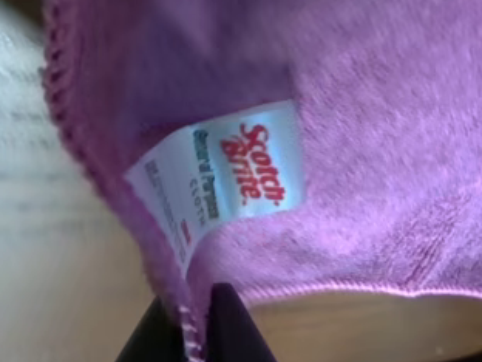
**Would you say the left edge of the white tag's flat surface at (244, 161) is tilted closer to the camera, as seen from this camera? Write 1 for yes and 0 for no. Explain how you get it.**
Normal (right, down, forward): [0.32, 0.65, -0.69]
Result: 1

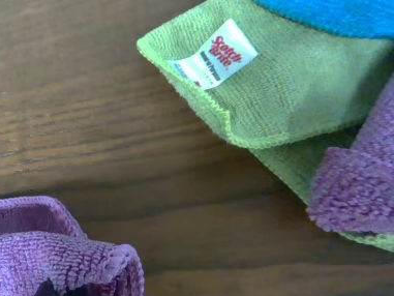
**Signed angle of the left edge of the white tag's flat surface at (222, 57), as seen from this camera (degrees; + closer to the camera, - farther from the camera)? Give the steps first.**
Normal (right, down, forward): [-0.42, -0.01, -0.91]
Result: -22

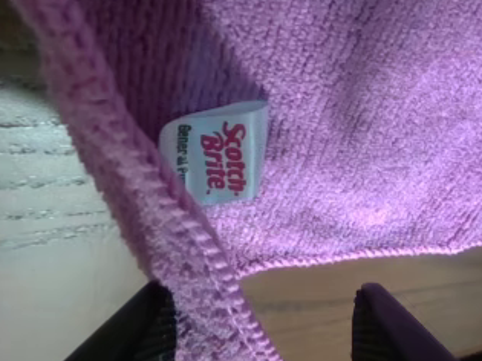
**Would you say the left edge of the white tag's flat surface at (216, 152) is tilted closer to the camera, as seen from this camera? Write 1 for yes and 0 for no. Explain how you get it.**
Normal (right, down, forward): [0.31, 0.69, -0.65]
Result: 1

